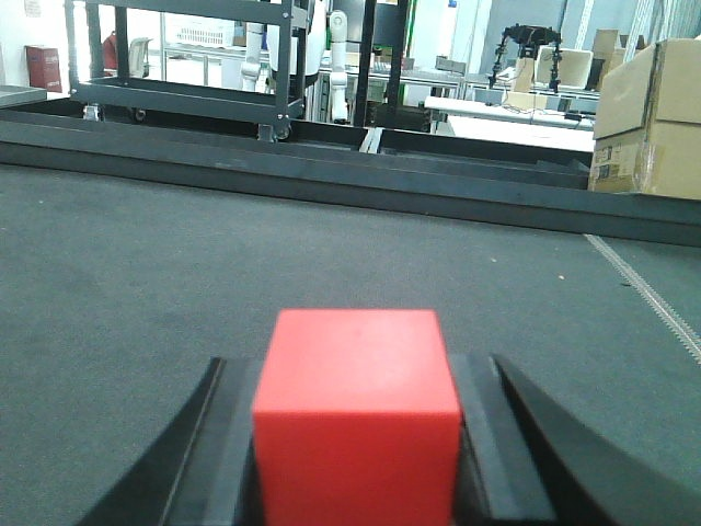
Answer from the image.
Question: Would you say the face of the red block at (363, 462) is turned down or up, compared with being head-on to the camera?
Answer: down

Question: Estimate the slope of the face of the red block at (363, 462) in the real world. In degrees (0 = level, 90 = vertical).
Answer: 88°

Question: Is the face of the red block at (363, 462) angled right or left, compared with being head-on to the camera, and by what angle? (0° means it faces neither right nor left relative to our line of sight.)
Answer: 3° right

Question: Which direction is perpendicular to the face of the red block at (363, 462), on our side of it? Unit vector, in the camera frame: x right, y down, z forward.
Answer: [0.02, 0.39, -0.92]

